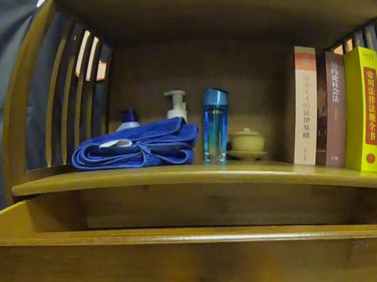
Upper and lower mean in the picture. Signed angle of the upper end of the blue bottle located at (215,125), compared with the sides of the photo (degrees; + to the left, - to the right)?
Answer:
0
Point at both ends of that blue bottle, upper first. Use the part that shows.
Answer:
(215,87) and (215,163)
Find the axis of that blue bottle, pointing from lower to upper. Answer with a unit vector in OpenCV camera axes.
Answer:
(-0.03, -1.00, -0.04)
